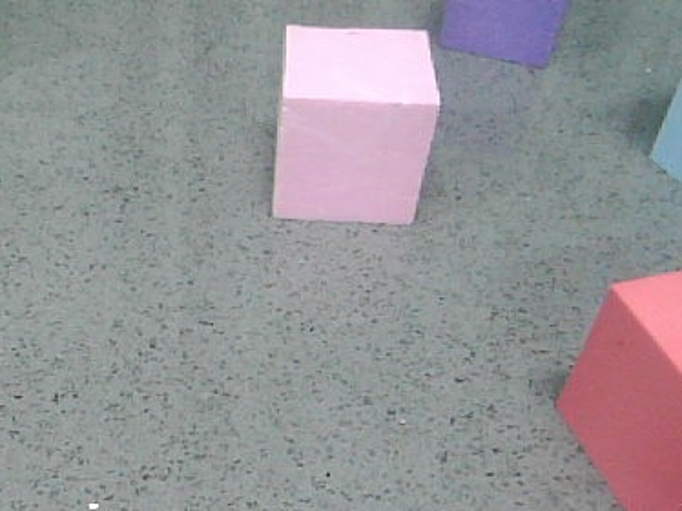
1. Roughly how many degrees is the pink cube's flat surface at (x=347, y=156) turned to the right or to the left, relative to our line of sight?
right by 1 deg
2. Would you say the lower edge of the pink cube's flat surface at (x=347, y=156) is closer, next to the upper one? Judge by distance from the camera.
nope
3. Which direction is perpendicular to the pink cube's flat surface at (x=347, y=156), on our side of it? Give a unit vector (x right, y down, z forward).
x=0.01, y=0.64, z=-0.77
